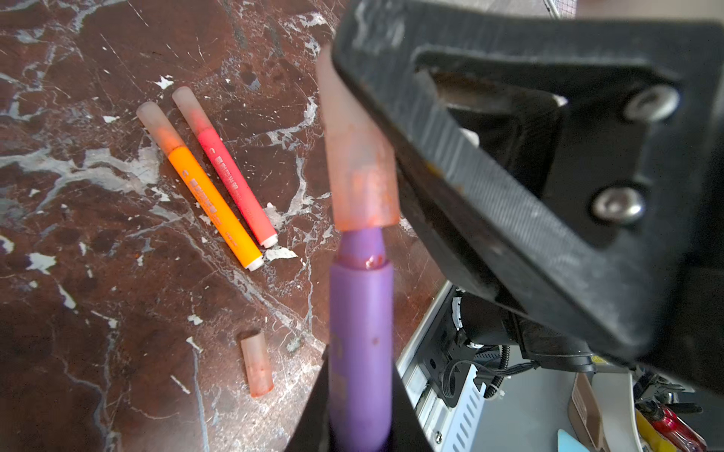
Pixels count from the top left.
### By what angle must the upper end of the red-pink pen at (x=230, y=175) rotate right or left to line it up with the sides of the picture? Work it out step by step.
Ends: upper (x=178, y=88); lower (x=272, y=246)
Result: Turn it right by 31°

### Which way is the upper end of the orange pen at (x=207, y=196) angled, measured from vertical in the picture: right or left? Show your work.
Ends: upper (x=142, y=103); lower (x=257, y=268)
Result: Left

